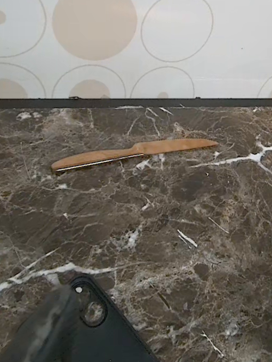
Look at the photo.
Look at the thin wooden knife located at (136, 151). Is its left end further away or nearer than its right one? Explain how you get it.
Ends: left (50, 165); right (216, 138)
Axis, right to left (right, down, forward): [-0.94, 0.16, -0.31]
Result: nearer
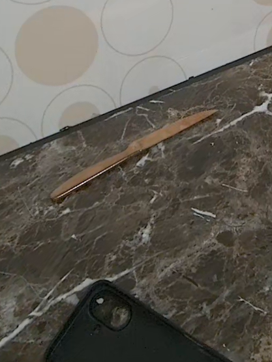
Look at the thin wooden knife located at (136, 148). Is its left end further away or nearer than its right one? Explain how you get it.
Ends: left (50, 195); right (215, 106)
Axis, right to left (right, down, forward): [-0.88, 0.44, -0.18]
Result: nearer
